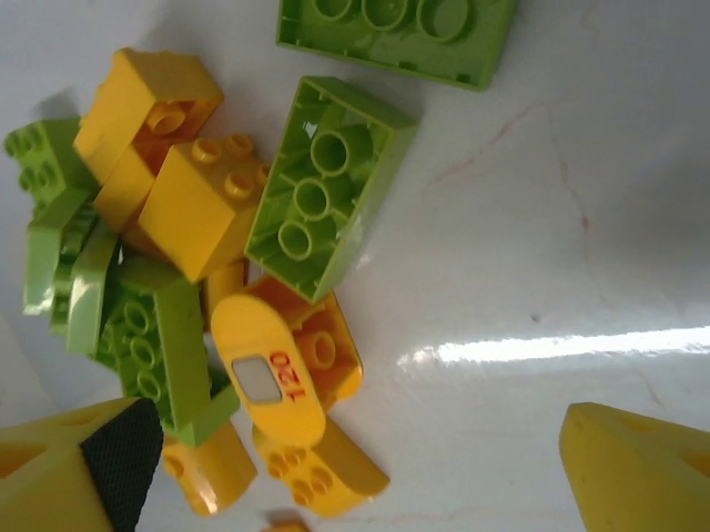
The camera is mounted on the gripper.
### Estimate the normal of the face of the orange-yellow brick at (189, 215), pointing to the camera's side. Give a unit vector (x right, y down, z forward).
x=-0.42, y=0.35, z=-0.84

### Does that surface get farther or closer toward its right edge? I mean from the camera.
Closer.

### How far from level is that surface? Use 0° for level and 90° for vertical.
2 deg.

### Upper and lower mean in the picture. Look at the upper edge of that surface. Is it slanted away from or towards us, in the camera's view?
Towards us.

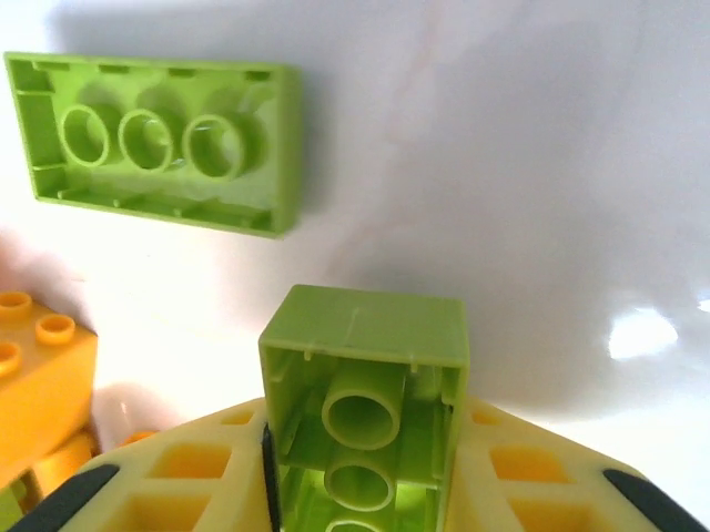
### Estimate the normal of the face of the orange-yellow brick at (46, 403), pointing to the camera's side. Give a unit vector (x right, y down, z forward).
x=0.89, y=0.44, z=-0.13

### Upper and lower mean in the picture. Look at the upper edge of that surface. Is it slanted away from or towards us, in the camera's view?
Towards us.

